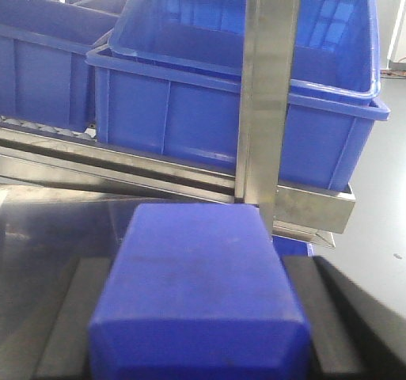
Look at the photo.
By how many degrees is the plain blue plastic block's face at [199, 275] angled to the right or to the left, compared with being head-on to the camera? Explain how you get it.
Normal (right, down, forward): [-0.01, -0.92, -0.39]
Result: 1° left
